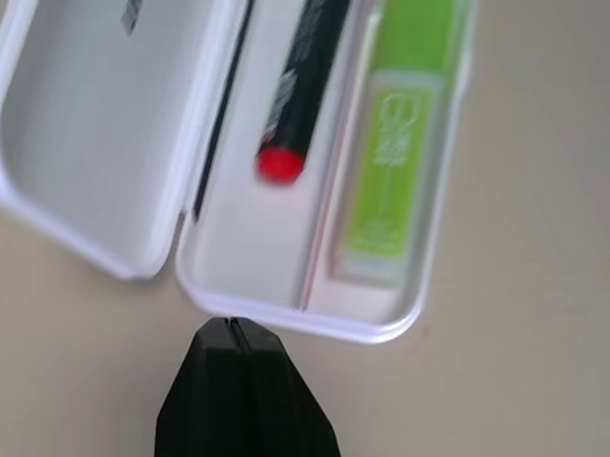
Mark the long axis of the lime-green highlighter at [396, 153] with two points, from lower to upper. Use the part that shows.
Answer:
[370, 282] and [428, 0]
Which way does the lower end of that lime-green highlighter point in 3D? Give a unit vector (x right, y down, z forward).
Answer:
(-0.20, 0.92, -0.33)
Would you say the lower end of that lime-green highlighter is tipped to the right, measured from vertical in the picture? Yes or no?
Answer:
No
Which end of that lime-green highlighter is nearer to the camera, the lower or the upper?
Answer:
The lower end
